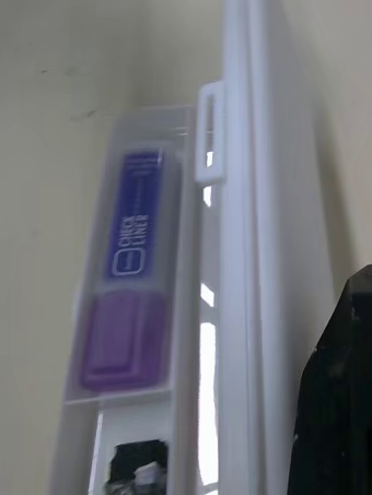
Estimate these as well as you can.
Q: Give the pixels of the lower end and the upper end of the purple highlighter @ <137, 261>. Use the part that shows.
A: <118, 391> and <156, 140>
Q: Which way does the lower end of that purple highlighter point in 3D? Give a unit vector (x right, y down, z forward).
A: [-0.07, 0.89, -0.45]
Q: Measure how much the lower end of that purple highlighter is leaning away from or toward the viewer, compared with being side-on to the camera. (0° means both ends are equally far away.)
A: Toward by 26 degrees
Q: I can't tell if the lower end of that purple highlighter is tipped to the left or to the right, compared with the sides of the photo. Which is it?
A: Left
